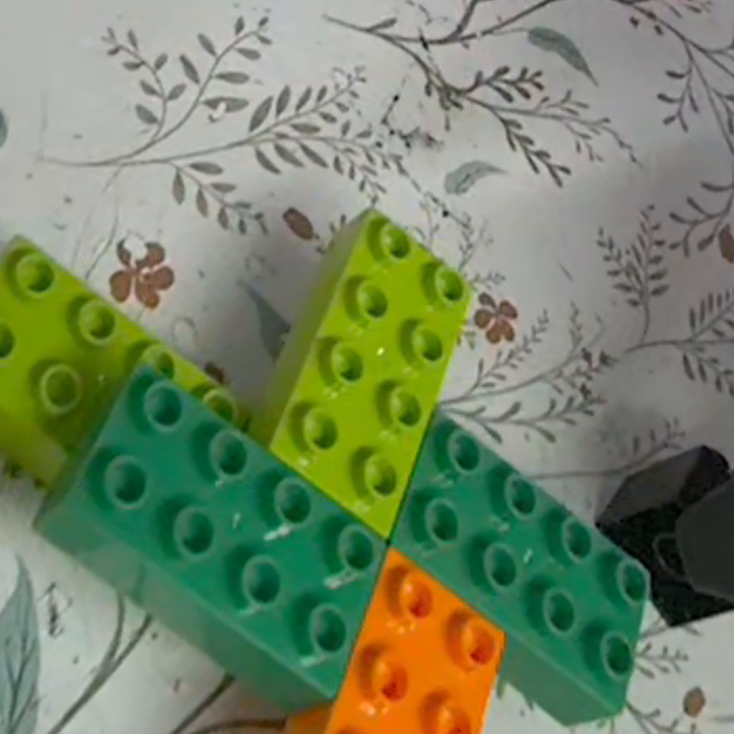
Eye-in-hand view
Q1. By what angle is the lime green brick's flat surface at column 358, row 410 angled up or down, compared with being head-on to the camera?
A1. Up by 18 degrees.

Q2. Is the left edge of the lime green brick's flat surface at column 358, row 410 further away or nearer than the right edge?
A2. Nearer.

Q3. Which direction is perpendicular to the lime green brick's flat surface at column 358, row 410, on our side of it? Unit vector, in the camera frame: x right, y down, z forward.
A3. (0.47, -0.30, -0.83)

